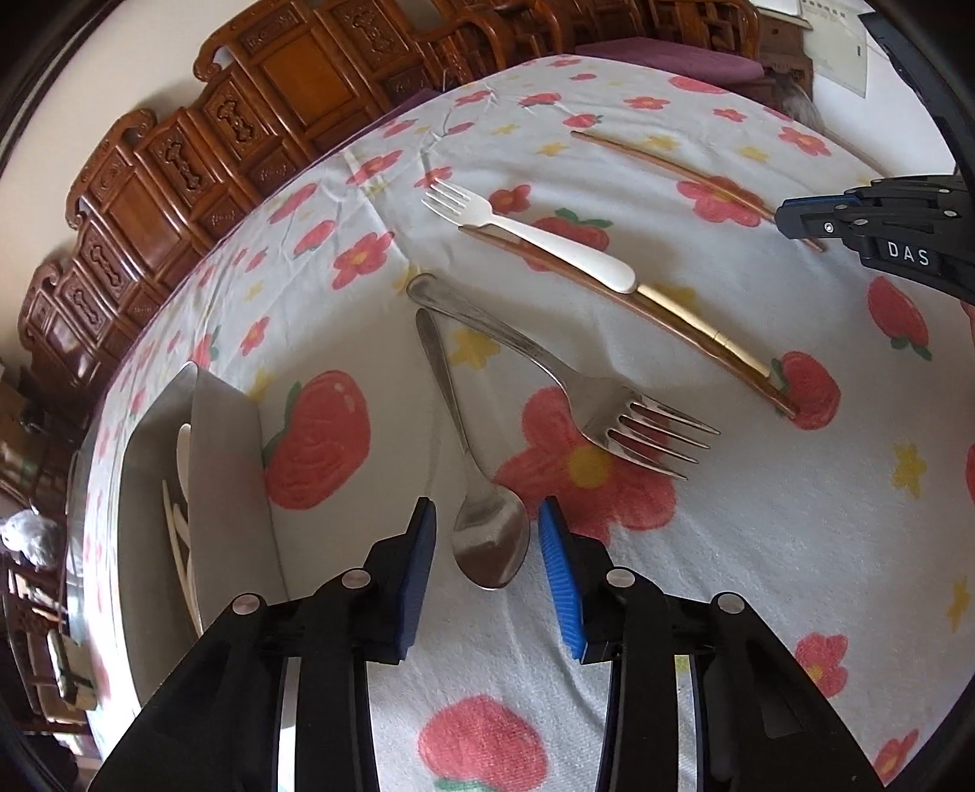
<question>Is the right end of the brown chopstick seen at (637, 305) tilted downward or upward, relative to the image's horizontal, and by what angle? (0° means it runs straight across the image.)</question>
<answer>29 deg downward</answer>
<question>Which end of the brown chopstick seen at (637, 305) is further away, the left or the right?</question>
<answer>The left end</answer>
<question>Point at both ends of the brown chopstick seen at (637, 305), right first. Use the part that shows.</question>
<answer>(798, 410) and (460, 226)</answer>
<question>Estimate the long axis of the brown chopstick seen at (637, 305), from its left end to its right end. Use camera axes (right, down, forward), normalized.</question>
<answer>x=0.64, y=0.53, z=-0.55</answer>
